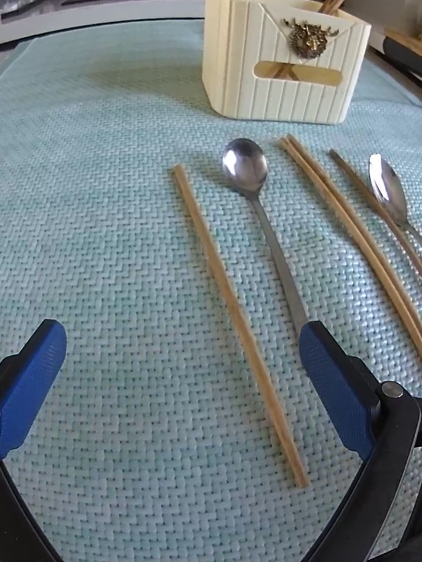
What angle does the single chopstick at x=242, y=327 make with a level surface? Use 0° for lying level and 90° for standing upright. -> 2 deg
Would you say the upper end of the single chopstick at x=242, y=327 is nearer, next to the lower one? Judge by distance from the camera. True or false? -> False
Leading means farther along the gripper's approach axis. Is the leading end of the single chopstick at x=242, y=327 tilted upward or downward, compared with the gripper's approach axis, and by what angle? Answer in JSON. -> {"direction": "up", "degrees": 34}
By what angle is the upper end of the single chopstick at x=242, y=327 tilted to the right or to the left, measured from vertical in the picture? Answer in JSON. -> {"direction": "left", "degrees": 22}
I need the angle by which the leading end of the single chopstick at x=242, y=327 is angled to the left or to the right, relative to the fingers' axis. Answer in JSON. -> {"direction": "left", "degrees": 18}
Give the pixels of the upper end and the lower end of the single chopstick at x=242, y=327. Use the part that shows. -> x=173, y=165 and x=304, y=487
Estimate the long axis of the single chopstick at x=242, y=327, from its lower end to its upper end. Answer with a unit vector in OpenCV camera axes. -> [-0.32, -0.81, 0.49]
